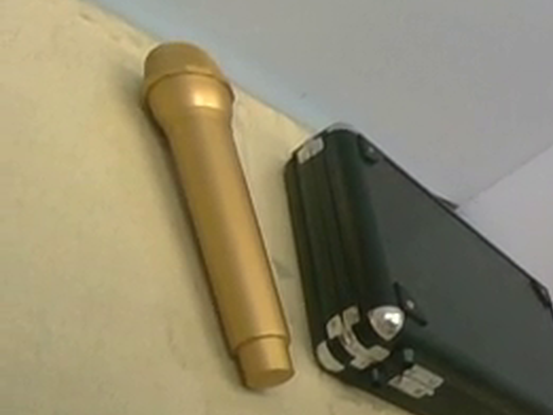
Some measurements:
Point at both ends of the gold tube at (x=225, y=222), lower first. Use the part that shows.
(x=271, y=386) and (x=175, y=42)
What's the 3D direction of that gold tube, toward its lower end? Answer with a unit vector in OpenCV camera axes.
[0.20, 0.81, -0.55]
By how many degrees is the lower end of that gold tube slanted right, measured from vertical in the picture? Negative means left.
16
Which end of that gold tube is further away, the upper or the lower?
upper
